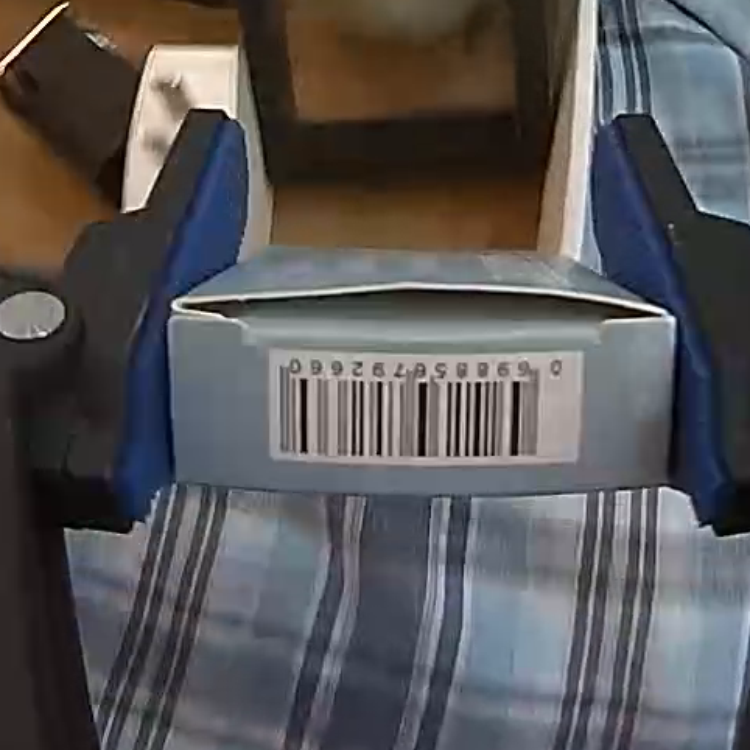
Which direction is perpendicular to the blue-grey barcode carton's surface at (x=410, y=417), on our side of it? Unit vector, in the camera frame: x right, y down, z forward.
x=-0.08, y=0.23, z=-0.97
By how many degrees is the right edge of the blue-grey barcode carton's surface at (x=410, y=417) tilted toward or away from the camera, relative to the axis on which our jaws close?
3° toward.
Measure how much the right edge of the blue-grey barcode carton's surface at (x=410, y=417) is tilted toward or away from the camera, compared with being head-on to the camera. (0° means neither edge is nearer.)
3° toward.
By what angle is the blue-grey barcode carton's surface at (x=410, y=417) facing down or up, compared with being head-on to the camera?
16° down.
